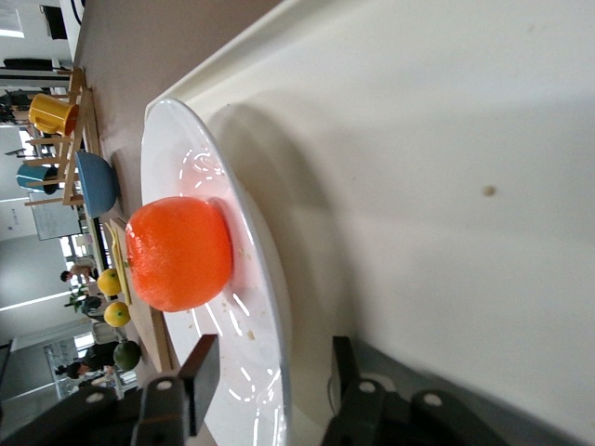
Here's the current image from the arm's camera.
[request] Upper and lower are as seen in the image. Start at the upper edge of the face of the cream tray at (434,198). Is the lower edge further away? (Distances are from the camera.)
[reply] yes
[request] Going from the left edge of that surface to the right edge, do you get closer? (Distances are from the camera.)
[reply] yes
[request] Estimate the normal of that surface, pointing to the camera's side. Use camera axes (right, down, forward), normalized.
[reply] (-0.84, 0.19, -0.51)
